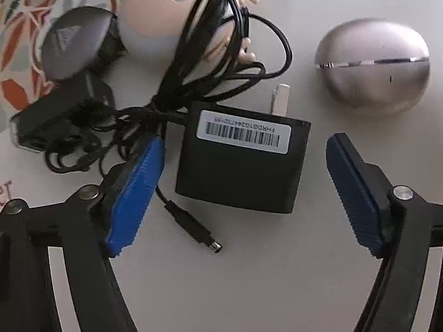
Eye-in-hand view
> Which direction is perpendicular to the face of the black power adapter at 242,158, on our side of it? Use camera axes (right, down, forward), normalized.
x=-0.06, y=0.15, z=-0.99
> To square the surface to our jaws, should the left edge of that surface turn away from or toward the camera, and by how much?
Turn it away from the camera by 1 deg
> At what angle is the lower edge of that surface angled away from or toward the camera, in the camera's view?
Away by 7 deg
